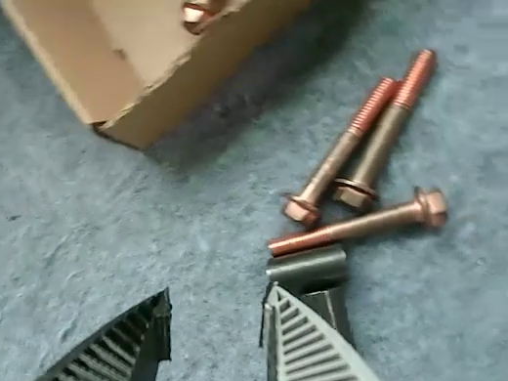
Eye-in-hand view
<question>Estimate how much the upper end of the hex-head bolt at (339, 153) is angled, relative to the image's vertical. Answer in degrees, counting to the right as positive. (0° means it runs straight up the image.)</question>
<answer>35</answer>
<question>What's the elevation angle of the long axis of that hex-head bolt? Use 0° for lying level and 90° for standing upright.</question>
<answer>4°</answer>
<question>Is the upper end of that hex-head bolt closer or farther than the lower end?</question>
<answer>farther</answer>
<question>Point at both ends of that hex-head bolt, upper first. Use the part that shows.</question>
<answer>(392, 79) and (292, 220)</answer>
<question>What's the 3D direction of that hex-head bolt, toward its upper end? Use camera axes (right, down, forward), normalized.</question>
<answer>[0.56, -0.82, 0.08]</answer>
